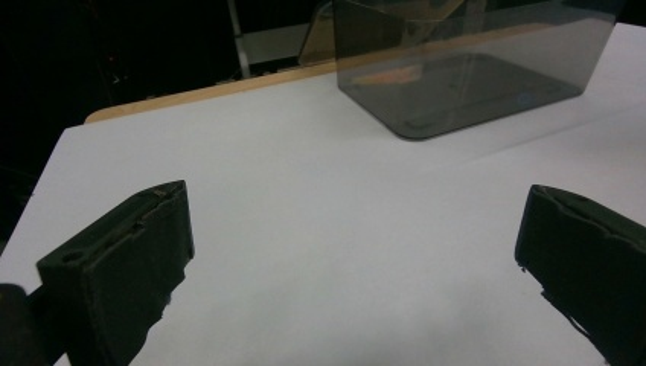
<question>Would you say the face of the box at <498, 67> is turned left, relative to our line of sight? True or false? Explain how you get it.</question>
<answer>Normal (right, down, forward): (0.37, 0.55, -0.75)
Result: False.</answer>
